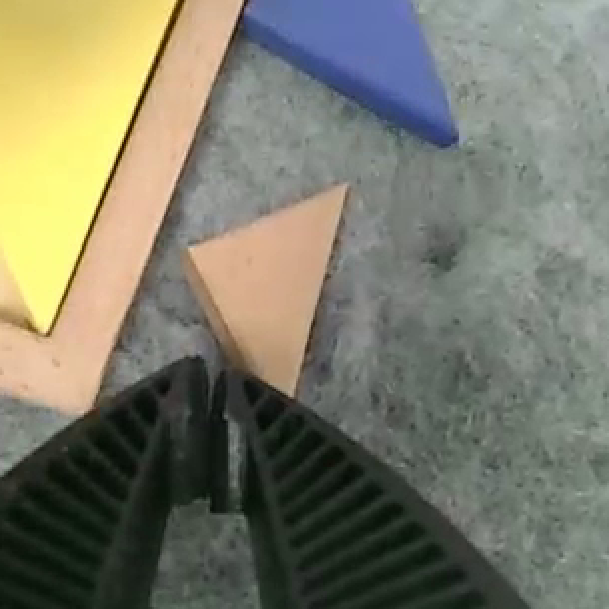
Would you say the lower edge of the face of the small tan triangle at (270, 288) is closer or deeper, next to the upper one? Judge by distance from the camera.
closer

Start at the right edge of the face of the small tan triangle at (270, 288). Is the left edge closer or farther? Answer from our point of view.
closer

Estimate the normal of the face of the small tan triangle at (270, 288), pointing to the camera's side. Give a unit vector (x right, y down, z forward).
[0.39, -0.12, -0.91]

